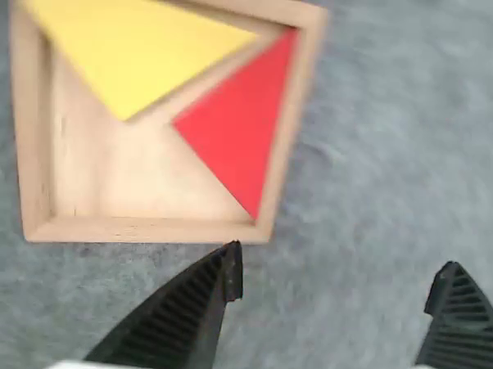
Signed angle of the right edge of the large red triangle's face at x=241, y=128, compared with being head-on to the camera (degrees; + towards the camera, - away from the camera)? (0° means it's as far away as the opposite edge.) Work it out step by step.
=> Normal (right, down, forward): [0.22, 0.39, -0.89]
Result: -12
